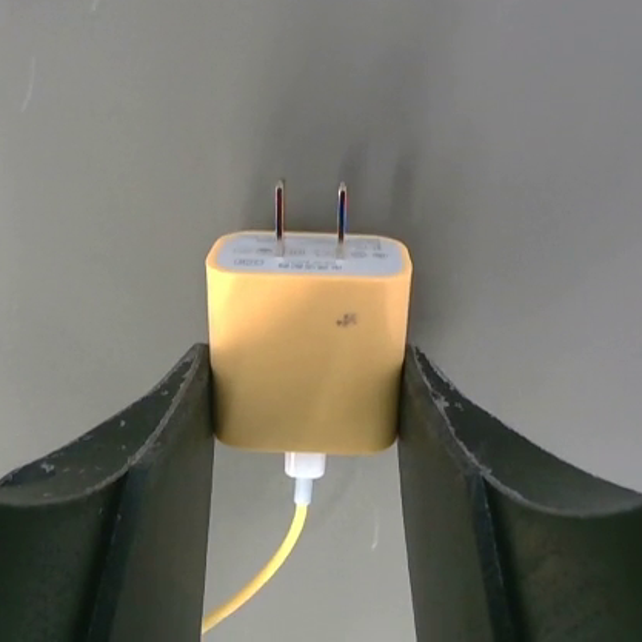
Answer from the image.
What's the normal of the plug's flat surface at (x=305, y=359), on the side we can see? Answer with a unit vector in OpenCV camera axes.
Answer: x=-0.02, y=0.40, z=-0.91
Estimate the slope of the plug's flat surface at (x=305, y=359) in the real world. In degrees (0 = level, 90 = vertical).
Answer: 0°
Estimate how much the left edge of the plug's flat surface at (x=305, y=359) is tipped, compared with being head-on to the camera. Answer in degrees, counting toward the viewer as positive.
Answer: -3
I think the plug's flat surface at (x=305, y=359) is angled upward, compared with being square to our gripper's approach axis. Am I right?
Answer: Yes
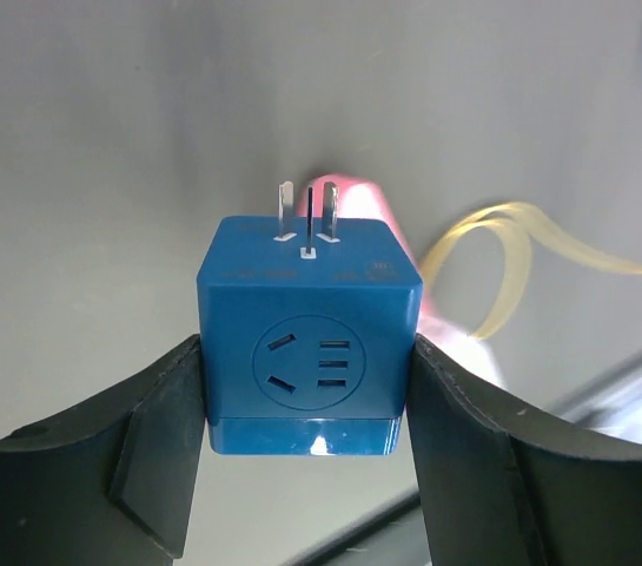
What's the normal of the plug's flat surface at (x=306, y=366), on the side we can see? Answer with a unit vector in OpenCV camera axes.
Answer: x=0.07, y=0.44, z=-0.89
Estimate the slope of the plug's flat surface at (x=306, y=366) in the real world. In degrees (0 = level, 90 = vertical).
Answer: 25°
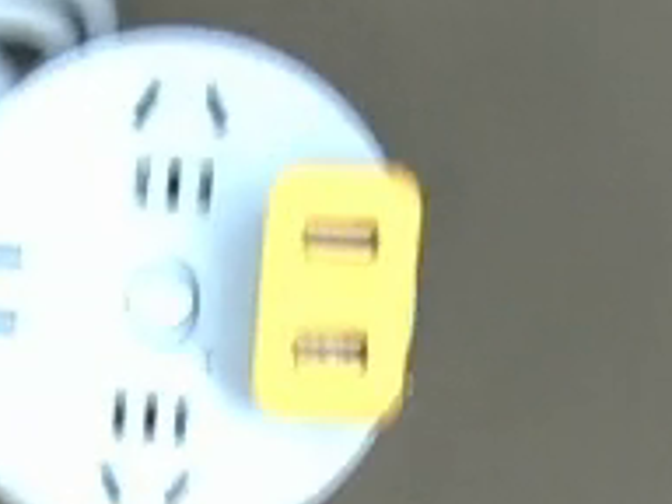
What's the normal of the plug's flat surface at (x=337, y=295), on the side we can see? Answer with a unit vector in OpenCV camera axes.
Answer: x=0.01, y=-0.11, z=-0.99
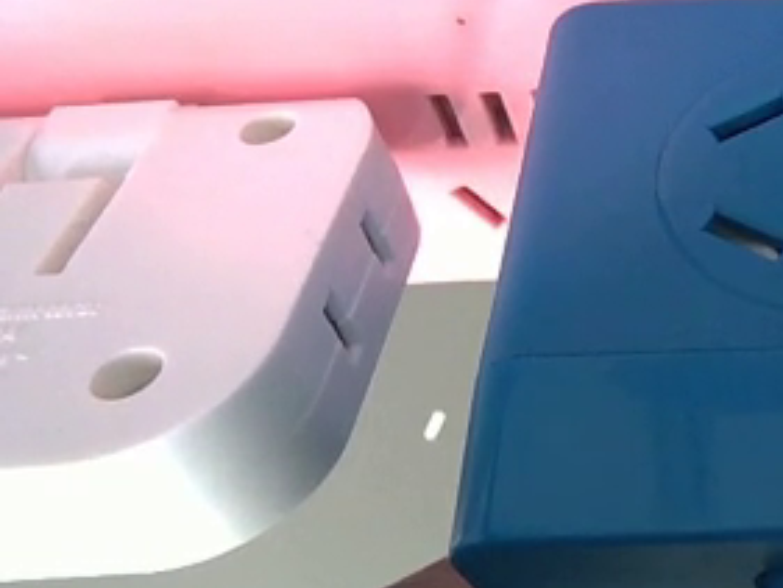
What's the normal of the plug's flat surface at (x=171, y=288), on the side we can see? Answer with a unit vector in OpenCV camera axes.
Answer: x=-0.32, y=-0.70, z=-0.64
